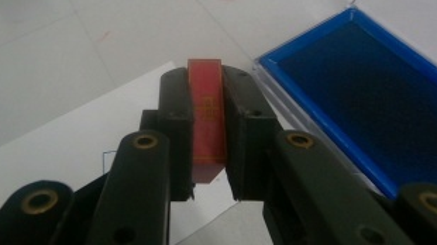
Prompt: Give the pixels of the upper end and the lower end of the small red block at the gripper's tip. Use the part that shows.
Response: <204, 59> and <213, 182>

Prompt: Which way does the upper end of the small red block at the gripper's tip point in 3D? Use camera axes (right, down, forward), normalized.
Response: (-0.08, -0.92, 0.39)

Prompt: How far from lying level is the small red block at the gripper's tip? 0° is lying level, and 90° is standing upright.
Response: 1 deg

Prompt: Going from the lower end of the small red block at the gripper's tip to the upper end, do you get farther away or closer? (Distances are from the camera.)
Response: farther away

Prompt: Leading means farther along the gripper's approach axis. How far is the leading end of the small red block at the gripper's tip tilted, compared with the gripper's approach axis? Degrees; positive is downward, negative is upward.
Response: -41

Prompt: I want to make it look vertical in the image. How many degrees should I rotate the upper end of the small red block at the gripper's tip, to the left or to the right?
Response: turn it 4 deg right

